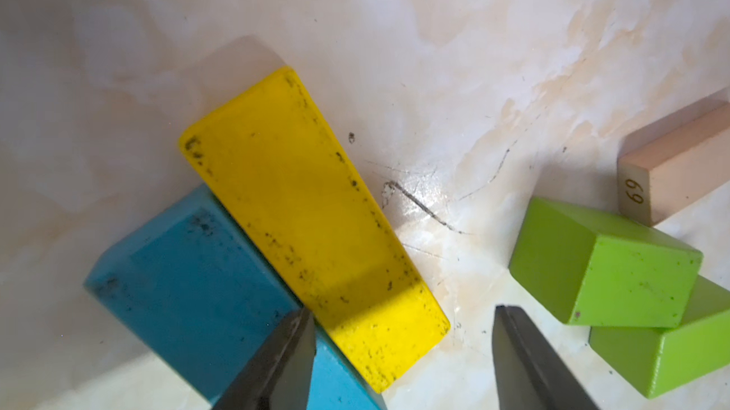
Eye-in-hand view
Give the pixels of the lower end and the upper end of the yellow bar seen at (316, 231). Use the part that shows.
(412, 369) and (227, 102)
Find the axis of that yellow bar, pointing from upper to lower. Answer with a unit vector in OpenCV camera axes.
x=0.49, y=0.73, z=0.48
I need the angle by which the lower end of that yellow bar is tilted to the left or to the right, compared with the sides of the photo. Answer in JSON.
{"direction": "right", "degrees": 35}
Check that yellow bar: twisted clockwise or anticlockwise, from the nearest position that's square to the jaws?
Anticlockwise.
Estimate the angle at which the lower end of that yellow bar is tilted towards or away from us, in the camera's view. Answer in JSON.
{"direction": "away", "degrees": 32}
